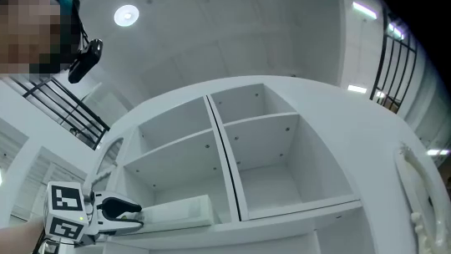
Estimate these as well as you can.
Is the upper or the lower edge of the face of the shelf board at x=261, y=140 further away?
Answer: Lower.
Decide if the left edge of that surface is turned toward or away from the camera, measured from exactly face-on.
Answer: Toward.
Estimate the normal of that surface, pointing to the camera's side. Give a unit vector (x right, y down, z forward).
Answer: x=0.20, y=0.51, z=-0.84
